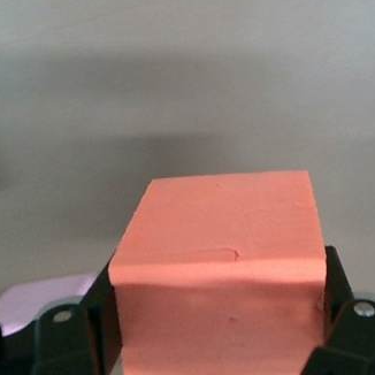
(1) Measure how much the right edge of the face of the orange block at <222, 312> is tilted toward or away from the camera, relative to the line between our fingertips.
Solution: Toward by 1°.
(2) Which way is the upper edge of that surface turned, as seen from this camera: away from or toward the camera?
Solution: Toward.
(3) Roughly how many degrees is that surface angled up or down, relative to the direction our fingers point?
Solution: Down by 6°.
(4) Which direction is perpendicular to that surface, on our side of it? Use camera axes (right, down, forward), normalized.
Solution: x=-0.15, y=0.40, z=-0.90
